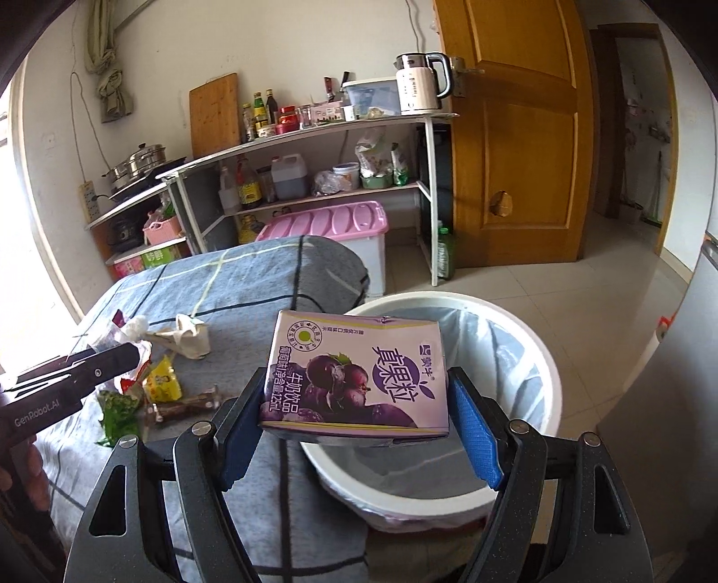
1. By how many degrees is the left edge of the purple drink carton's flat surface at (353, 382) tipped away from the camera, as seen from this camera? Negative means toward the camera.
-2
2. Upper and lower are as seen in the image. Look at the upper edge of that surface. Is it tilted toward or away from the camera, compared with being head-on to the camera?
Away
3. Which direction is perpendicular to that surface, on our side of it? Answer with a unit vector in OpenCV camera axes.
x=0.06, y=-0.59, z=-0.81
